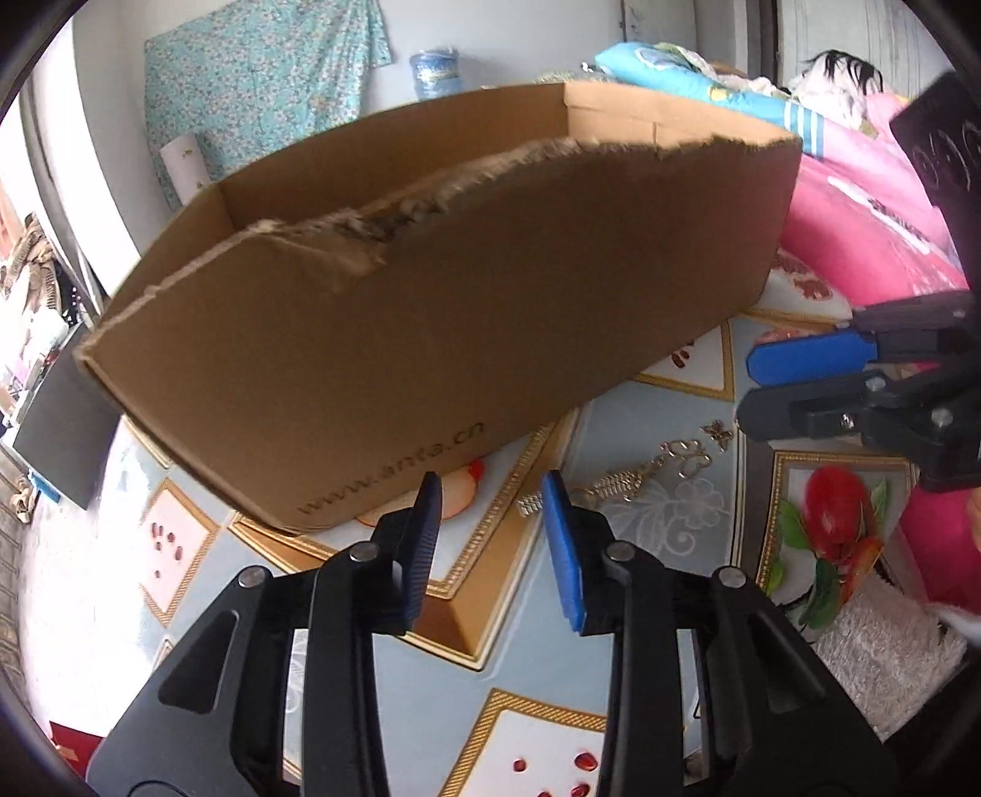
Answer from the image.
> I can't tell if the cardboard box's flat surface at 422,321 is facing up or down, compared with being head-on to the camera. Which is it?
down
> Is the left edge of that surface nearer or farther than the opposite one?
nearer
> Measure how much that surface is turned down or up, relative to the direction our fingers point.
down by 33°
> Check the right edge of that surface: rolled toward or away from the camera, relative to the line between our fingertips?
away
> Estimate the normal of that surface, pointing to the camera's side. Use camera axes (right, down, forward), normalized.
[0.45, 0.68, -0.57]
